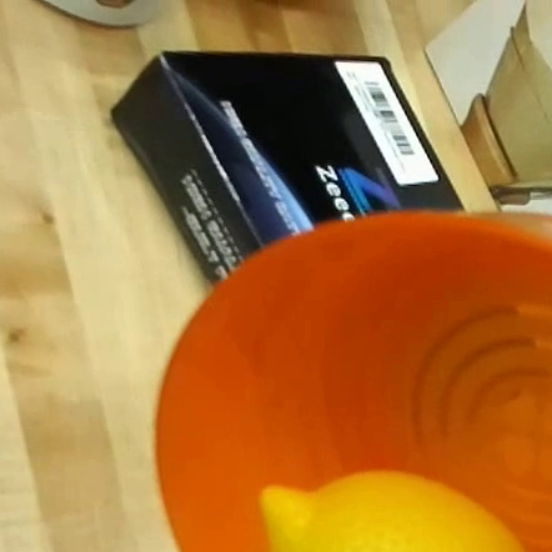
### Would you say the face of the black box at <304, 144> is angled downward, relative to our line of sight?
No.

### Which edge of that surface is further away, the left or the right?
Right.

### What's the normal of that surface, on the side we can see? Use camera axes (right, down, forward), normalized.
x=0.49, y=-0.52, z=-0.70

